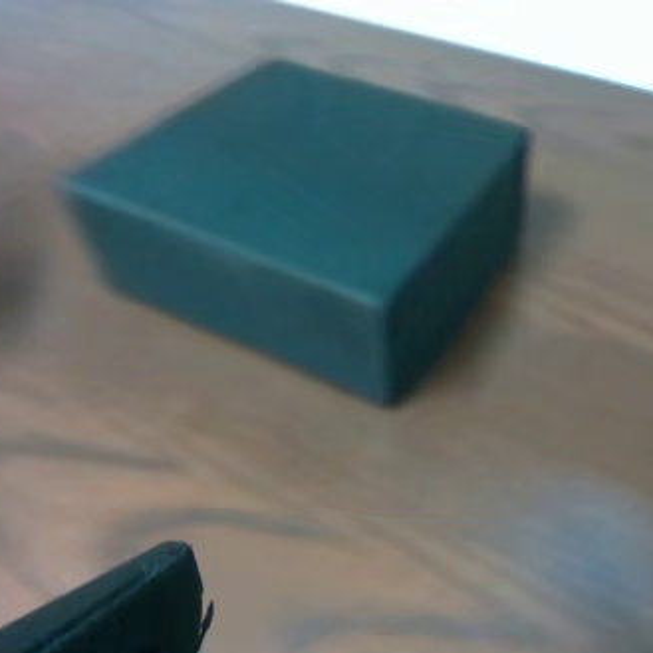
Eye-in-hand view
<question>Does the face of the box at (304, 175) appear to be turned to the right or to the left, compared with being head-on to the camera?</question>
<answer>Left</answer>
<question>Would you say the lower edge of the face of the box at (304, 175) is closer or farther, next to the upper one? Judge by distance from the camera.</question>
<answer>Closer</answer>
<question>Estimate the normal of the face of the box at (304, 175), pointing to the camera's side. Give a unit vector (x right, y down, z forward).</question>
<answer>x=-0.13, y=-0.69, z=-0.71</answer>
